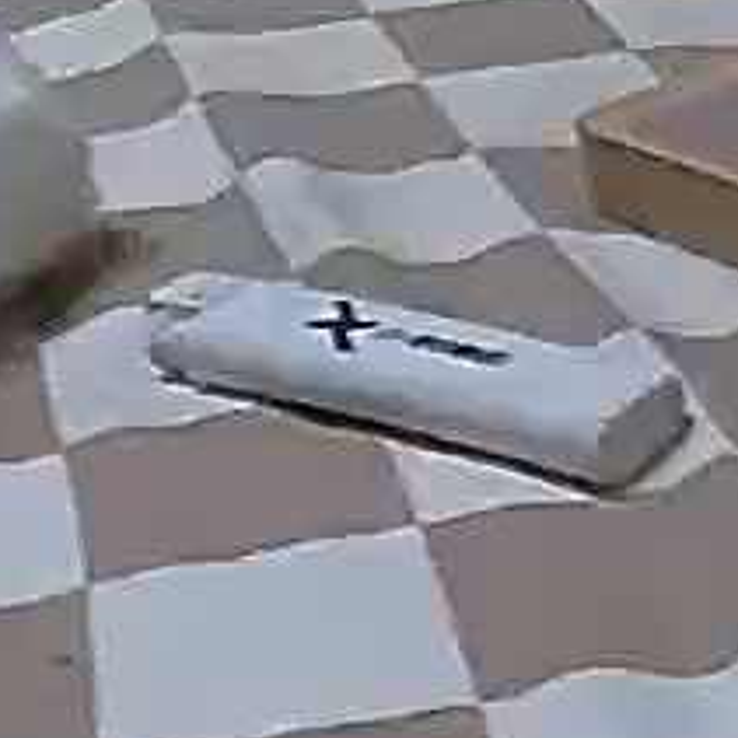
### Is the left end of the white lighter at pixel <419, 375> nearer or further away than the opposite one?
further away

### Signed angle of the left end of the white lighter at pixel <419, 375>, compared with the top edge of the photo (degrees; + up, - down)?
13

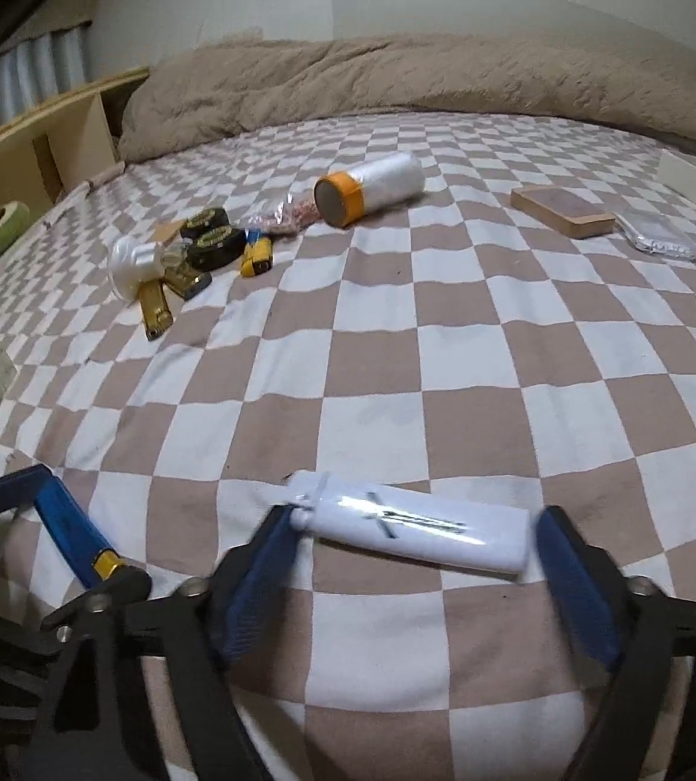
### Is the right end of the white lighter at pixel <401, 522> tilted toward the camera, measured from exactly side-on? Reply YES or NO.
YES

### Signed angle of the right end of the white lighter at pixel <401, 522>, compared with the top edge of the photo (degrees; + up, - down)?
-13

